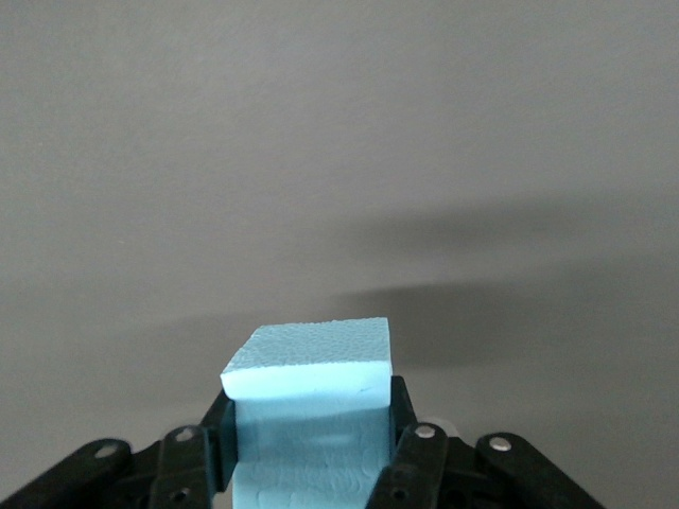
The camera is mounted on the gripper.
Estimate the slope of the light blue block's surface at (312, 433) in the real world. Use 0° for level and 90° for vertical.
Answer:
10°.
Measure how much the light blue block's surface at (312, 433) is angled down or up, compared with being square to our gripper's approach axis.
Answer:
0°.
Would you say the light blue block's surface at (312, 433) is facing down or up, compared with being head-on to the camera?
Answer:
Down.
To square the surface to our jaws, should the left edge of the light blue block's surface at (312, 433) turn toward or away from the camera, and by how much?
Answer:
Turn it toward the camera by 2°.
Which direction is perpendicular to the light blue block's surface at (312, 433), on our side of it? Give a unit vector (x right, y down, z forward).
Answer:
(-0.04, 0.07, -1.00)
